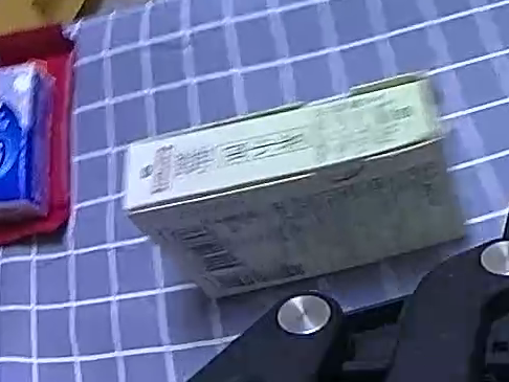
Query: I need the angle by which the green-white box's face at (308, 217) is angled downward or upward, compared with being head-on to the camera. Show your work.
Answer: Normal (right, down, forward): [0.02, 0.81, -0.59]
Result: 56 degrees downward.
